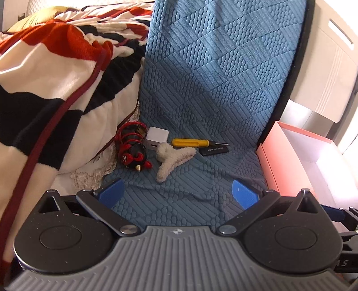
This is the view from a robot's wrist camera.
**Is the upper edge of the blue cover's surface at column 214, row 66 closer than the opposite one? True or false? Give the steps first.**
Normal (right, down, forward): (-0.11, 0.58, -0.81)
Result: true

